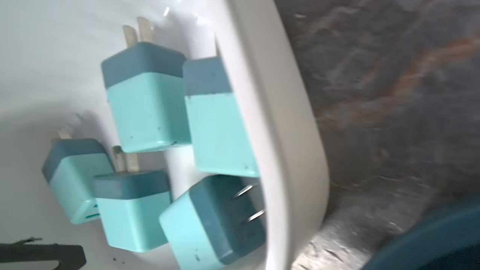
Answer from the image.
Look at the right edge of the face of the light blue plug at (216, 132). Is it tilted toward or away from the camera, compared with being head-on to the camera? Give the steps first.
Normal (right, down, forward): x=-0.62, y=0.05, z=-0.78
Result: Toward.

